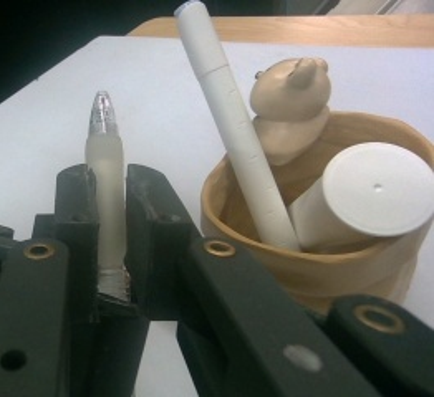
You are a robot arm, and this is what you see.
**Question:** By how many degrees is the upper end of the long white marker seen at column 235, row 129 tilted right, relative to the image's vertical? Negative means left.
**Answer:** -21

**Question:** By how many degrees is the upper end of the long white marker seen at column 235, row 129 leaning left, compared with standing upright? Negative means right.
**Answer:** 19

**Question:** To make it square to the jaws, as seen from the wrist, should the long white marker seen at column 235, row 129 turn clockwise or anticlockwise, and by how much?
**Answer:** Turn it clockwise by 23 deg.

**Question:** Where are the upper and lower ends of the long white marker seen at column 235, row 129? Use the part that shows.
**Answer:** column 185, row 2 and column 284, row 254

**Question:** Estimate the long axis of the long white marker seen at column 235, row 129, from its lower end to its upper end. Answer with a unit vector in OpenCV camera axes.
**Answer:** (-0.34, -0.93, -0.16)

